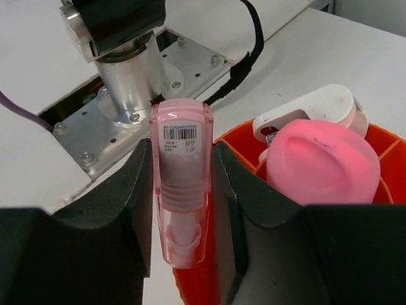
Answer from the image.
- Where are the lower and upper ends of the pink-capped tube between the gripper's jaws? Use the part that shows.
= <182, 268> and <181, 99>
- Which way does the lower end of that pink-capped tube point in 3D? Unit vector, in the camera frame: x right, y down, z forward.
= x=-0.02, y=0.86, z=0.51
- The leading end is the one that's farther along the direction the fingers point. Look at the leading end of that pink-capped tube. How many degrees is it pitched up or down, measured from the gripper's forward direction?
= 63° up.
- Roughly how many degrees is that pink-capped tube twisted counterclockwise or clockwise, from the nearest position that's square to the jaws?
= 0°.
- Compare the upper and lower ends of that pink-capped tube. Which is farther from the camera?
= Lower.
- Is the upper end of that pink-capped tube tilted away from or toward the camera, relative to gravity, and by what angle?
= 20° away.
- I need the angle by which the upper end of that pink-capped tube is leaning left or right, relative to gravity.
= 17° right.
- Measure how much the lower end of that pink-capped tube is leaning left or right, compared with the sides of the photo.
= 0°.
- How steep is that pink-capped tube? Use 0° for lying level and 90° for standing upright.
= 64°.
